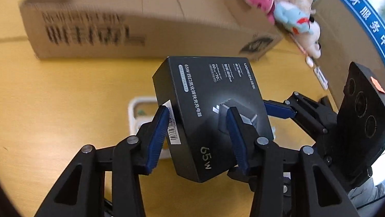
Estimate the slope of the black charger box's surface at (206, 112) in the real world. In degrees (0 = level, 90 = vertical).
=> 7°
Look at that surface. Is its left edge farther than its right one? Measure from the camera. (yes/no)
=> no
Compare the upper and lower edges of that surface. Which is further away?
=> the upper edge
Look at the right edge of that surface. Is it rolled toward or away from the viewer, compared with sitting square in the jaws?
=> away from the viewer
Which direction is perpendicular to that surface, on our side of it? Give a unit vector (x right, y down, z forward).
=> x=0.42, y=-0.23, z=-0.88
